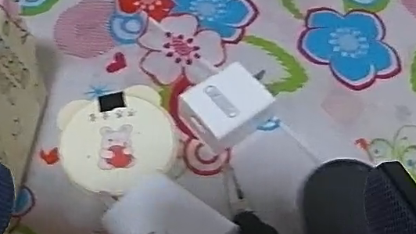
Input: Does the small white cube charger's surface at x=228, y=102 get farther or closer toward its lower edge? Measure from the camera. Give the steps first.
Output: Normal (right, down, forward): [0.04, -0.51, -0.86]
Result: closer
